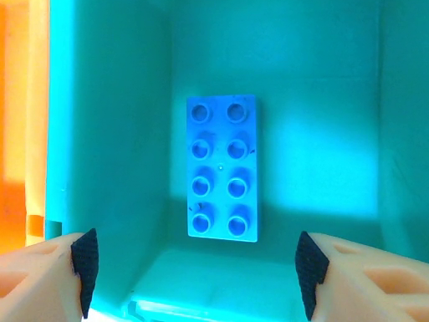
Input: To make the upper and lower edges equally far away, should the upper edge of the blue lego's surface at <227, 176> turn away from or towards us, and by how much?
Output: turn it 7 deg away from us
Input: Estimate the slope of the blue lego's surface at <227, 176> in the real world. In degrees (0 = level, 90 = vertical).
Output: 1 deg
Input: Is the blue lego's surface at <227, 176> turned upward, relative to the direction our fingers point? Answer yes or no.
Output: yes
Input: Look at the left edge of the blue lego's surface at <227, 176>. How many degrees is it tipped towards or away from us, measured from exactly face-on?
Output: 13 deg away
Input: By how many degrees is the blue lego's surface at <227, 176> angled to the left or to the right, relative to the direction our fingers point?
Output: 21 deg left
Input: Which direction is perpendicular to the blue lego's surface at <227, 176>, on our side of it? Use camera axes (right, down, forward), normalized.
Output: x=-0.26, y=0.07, z=-0.96
